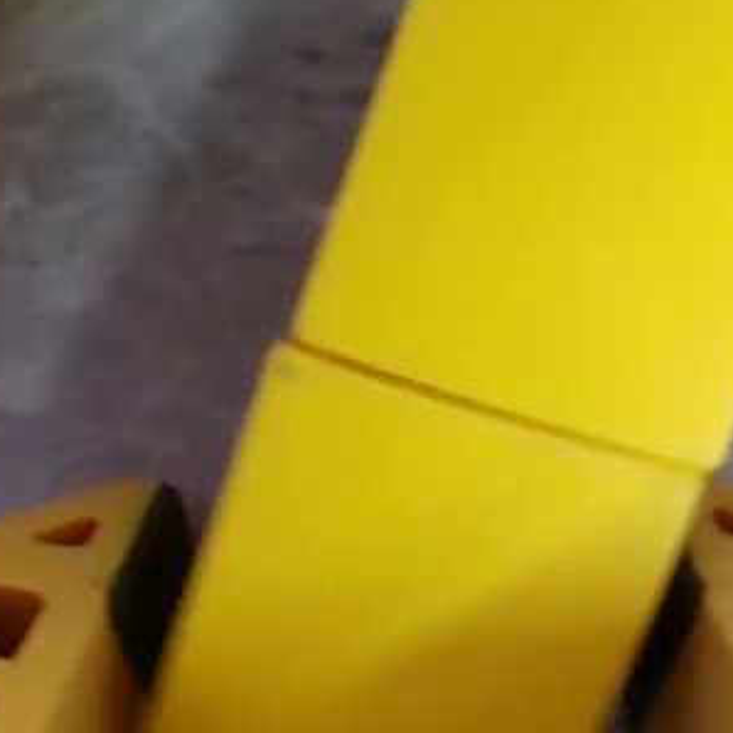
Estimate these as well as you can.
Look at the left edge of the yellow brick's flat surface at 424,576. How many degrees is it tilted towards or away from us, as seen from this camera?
0 deg
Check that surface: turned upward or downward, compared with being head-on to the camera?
down
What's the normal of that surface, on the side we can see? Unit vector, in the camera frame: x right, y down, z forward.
(-0.05, 0.15, -0.99)
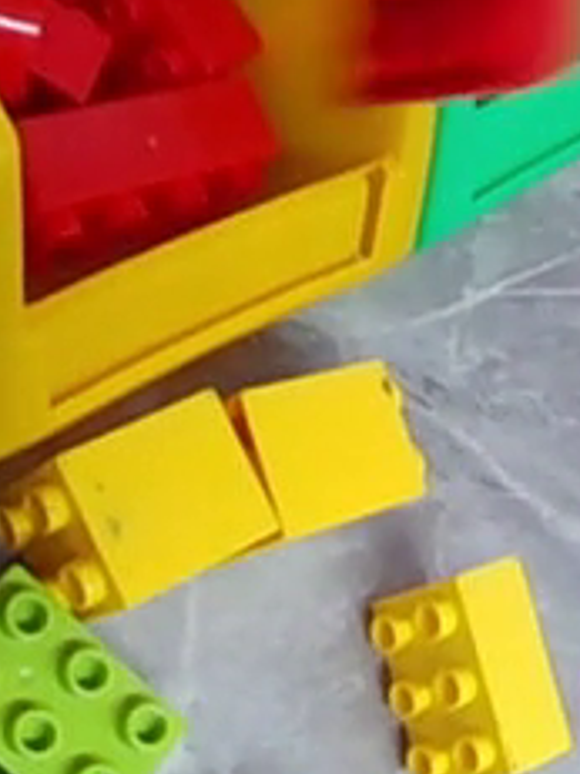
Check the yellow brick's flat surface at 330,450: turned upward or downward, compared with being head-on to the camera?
up
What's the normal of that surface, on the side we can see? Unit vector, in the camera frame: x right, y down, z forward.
(0.54, -0.28, -0.79)
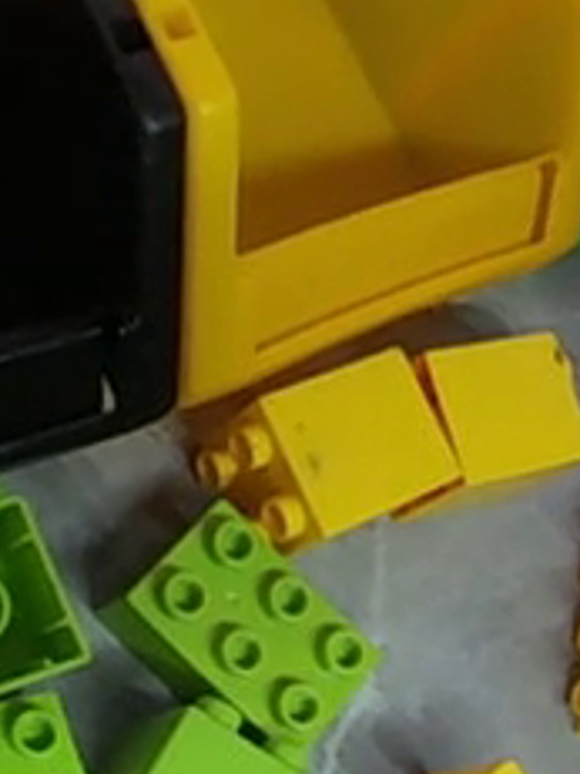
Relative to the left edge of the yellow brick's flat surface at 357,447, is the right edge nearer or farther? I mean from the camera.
farther
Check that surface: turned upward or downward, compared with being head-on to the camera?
up
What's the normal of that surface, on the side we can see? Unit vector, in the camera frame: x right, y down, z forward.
(0.47, -0.31, -0.83)
